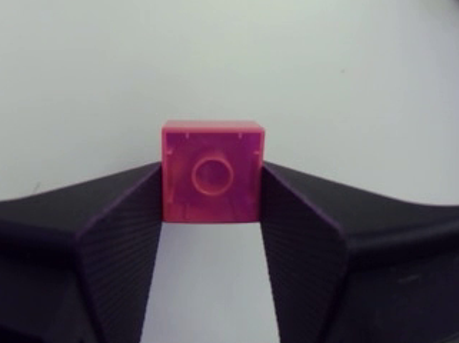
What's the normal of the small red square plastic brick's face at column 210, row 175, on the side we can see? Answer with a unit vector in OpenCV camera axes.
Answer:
(0.08, 0.34, -0.94)
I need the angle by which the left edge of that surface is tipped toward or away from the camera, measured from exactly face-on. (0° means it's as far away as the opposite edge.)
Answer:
Toward the camera by 1°.
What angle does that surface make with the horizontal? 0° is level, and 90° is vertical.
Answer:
9°.
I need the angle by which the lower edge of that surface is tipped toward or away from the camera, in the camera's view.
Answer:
Away from the camera by 21°.
